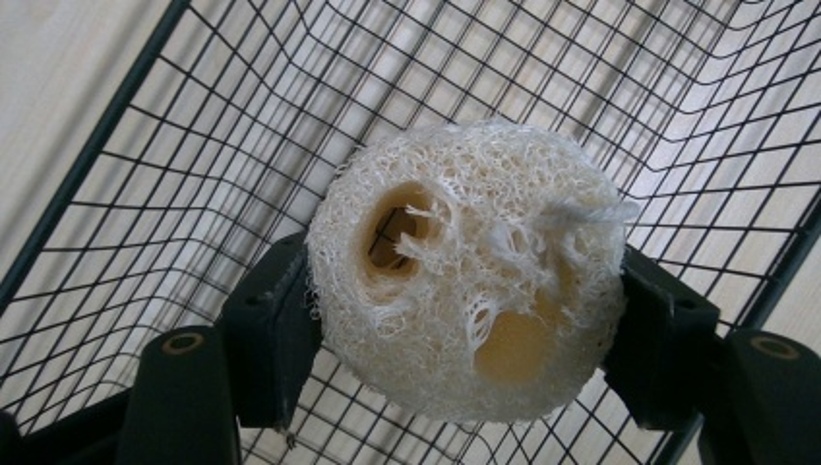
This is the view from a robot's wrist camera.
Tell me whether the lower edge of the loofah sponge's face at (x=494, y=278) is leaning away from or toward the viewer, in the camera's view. away from the viewer
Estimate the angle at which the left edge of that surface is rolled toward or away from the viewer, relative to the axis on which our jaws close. toward the viewer by 1 deg
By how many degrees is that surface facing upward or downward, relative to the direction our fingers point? upward by 9 deg
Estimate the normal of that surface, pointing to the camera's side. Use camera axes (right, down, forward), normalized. x=0.01, y=0.15, z=-0.99
